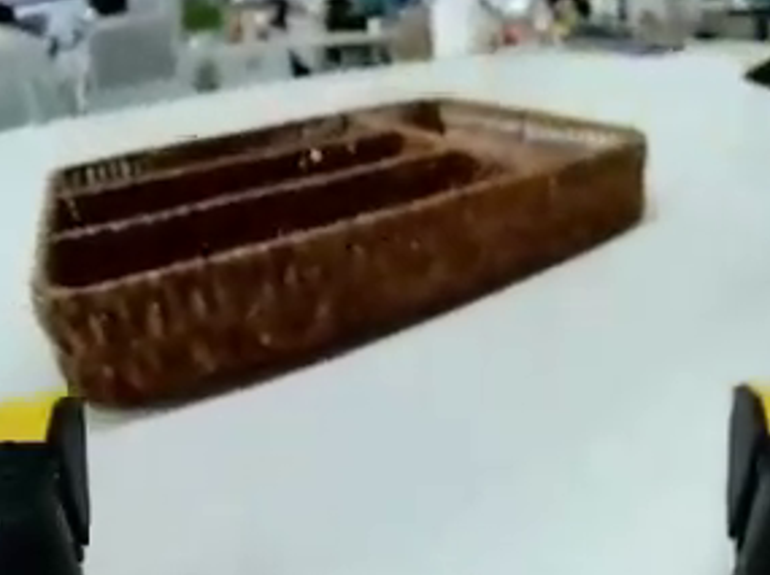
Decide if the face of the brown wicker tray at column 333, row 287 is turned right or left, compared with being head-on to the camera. Right
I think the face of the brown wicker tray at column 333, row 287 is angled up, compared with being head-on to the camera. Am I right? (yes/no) No
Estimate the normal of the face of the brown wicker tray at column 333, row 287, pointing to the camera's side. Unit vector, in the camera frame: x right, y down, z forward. (0.49, 0.30, -0.82)
